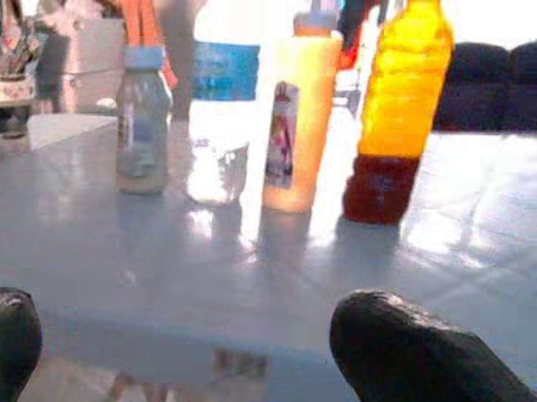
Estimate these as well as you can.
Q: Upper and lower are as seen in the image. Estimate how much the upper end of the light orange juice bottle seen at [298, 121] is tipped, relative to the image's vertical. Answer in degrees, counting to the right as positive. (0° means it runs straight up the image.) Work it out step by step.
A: Ends: upper [312, 20]; lower [285, 212]
Result: 8
